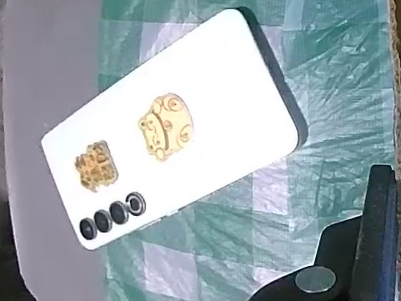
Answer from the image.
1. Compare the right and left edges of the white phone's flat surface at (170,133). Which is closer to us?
The right edge
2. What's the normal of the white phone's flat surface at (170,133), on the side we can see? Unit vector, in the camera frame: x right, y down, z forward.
x=-0.50, y=0.11, z=-0.86
